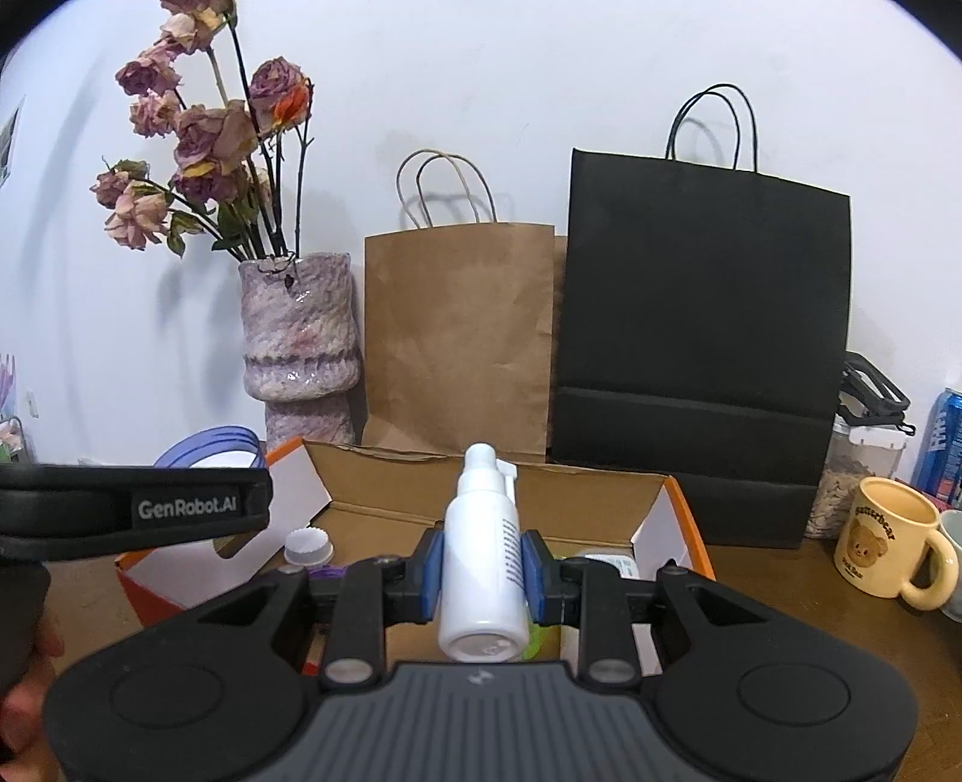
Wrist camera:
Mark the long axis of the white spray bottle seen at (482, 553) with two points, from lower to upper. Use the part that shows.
(482, 662) and (482, 443)
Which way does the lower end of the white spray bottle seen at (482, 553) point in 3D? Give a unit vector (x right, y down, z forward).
[-0.01, 0.44, -0.90]
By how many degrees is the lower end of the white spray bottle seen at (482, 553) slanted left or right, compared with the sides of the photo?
0°
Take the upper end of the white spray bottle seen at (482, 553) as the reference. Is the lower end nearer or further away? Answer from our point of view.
Nearer
